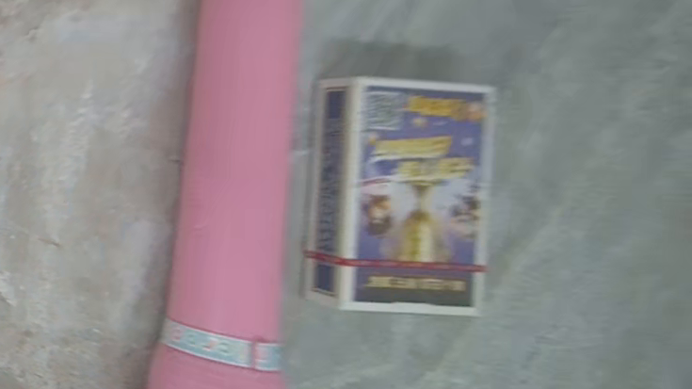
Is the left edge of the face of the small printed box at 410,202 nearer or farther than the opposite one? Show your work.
Normal (right, down, forward): [0.72, 0.08, -0.69]
Result: Nearer.
